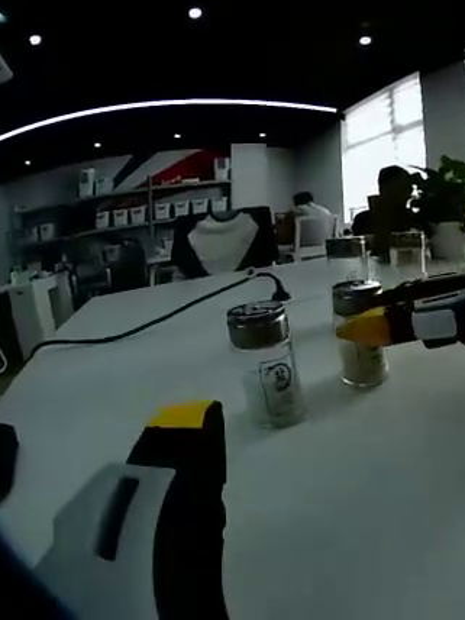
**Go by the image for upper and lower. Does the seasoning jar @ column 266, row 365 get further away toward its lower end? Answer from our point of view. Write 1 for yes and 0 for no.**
1

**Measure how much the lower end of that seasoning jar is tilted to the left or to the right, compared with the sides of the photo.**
to the right by 11°

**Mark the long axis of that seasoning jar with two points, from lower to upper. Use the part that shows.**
column 280, row 427 and column 256, row 301

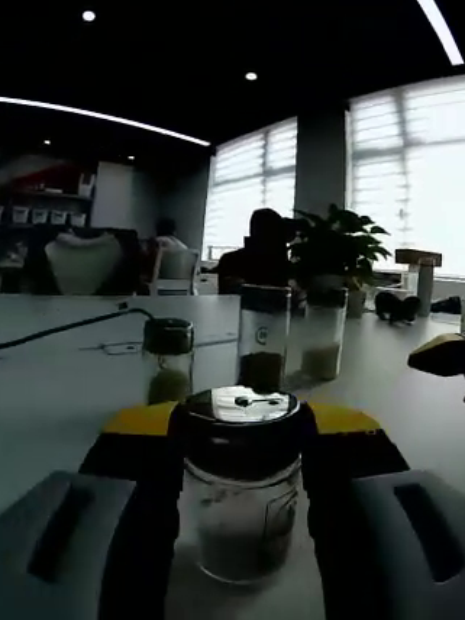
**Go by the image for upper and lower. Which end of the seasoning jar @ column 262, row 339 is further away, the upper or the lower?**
the lower end

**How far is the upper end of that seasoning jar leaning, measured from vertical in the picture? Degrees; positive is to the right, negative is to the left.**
3

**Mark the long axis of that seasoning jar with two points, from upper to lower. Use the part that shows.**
column 265, row 286 and column 259, row 391

